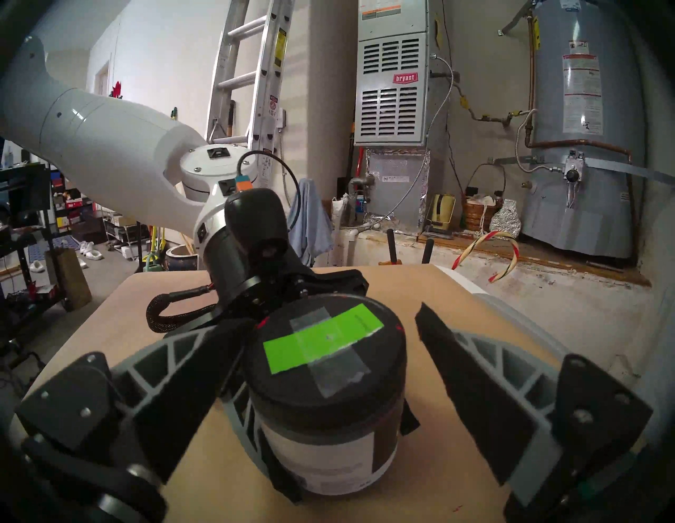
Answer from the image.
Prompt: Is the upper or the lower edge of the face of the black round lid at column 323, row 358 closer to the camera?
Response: lower

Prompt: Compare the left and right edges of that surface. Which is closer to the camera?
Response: right

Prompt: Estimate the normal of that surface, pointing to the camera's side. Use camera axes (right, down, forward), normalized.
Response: [-0.14, -0.84, -0.52]

